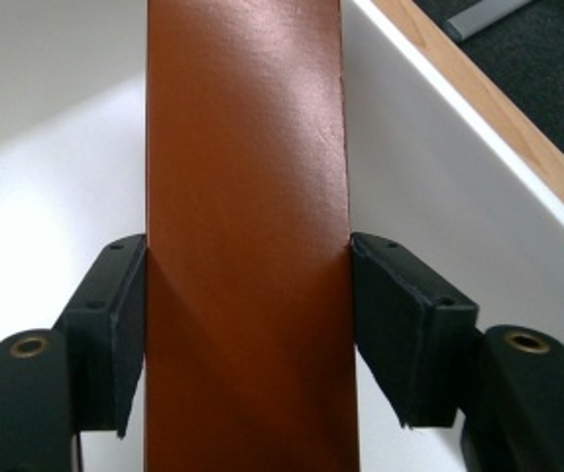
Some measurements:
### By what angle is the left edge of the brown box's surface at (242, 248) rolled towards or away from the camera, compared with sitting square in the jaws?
Towards by 1°

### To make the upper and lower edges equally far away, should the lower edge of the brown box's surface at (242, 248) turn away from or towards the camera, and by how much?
Turn it away from the camera by 5°

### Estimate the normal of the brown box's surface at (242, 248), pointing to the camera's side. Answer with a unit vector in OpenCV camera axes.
(0.18, -0.11, -0.98)

